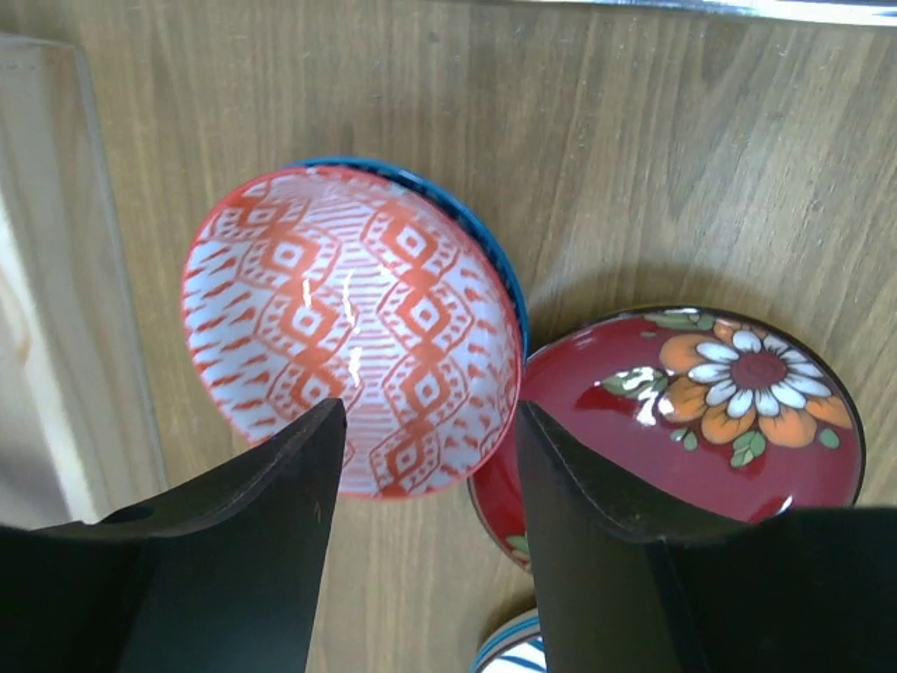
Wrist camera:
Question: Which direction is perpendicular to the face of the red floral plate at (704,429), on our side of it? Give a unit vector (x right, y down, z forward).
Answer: x=-0.20, y=0.44, z=-0.88

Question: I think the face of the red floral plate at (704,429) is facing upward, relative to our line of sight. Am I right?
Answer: No

